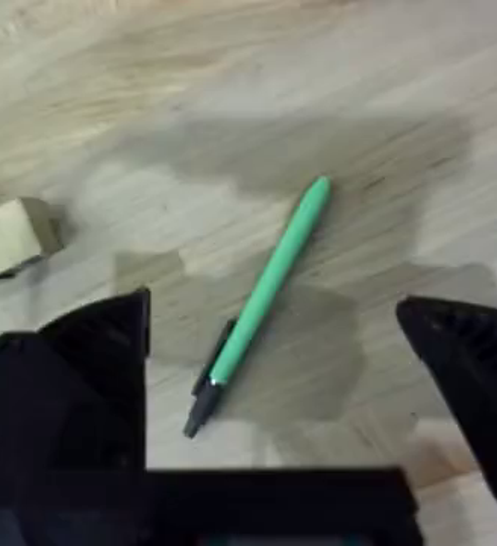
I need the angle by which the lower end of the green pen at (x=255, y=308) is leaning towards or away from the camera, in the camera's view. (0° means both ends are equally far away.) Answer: 6 degrees away.
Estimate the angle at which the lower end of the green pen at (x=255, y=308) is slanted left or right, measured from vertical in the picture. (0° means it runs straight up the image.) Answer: 29 degrees left.
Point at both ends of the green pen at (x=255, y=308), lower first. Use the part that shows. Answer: (x=184, y=434) and (x=327, y=178)
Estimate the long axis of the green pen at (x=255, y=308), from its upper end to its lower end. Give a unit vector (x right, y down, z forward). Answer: [-0.48, 0.88, 0.04]
